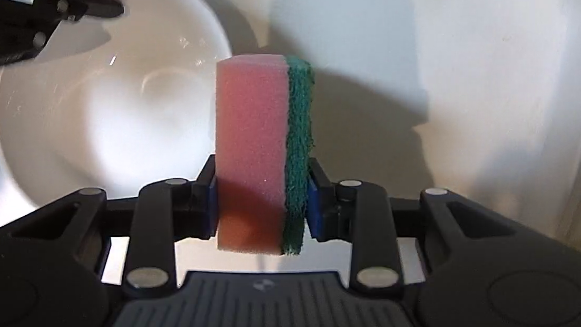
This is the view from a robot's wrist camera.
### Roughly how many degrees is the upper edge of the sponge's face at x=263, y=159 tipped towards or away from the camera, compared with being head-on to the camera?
11° towards

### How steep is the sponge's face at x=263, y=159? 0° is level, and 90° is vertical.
16°

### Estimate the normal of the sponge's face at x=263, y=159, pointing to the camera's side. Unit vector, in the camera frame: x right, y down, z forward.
[0.02, 0.20, -0.98]

